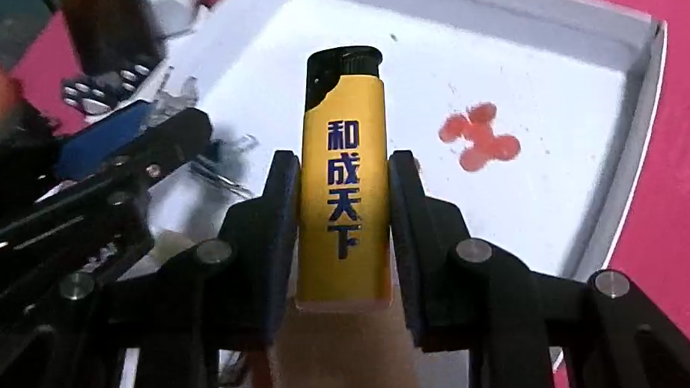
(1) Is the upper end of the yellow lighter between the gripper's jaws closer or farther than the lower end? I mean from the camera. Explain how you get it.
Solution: Ends: upper (x=342, y=46); lower (x=346, y=312)
Axis, lower to upper (right, down, forward): [-0.01, -0.89, 0.45]
Result: Farther.
